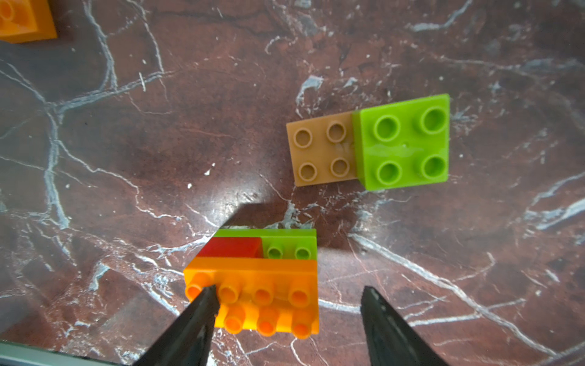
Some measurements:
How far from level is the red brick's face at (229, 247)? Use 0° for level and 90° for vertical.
89°

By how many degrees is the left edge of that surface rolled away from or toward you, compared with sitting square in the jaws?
Away by 4°

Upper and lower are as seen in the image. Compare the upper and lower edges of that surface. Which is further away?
Upper

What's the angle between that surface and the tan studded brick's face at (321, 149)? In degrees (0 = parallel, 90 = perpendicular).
89°

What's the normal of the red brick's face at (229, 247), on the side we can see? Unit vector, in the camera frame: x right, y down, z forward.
x=-0.05, y=-0.97, z=-0.25

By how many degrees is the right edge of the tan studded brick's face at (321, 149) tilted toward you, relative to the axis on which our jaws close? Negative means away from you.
8

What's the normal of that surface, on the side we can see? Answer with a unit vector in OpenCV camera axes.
x=-0.12, y=0.25, z=-0.96

